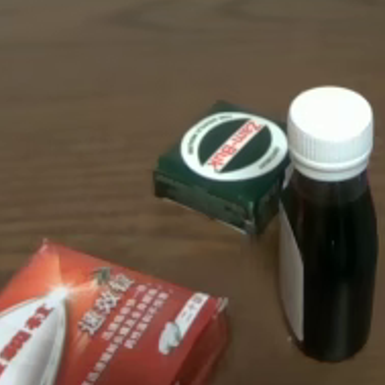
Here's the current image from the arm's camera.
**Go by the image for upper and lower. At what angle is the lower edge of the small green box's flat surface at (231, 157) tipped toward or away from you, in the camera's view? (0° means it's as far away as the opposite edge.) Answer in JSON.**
{"direction": "toward", "degrees": 44}

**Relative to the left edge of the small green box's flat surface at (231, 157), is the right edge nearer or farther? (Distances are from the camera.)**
Nearer

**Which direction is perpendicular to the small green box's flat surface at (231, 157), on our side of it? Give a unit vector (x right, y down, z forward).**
[-0.17, -0.66, -0.74]

